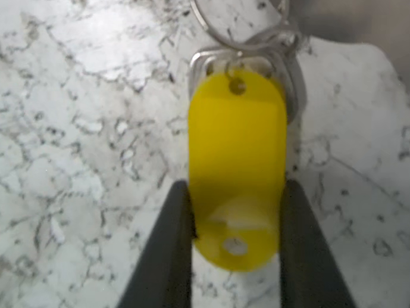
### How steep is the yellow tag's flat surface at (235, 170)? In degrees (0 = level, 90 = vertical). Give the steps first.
Normal (right, down, forward): x=-0.13, y=0.50, z=-0.86
Up: x=-0.13, y=0.58, z=-0.80
Result: 6°

